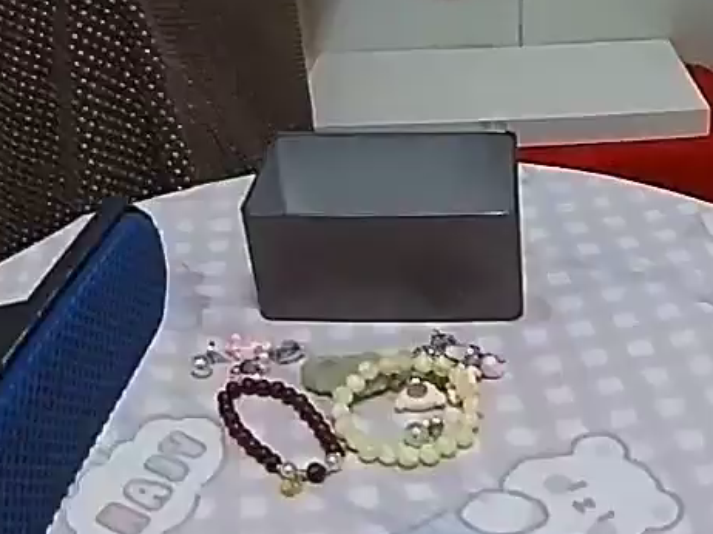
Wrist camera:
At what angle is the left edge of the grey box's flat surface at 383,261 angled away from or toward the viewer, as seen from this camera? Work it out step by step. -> Normal (right, down, forward): [-0.13, 0.56, -0.82]
Result: Away from the viewer by 7°.
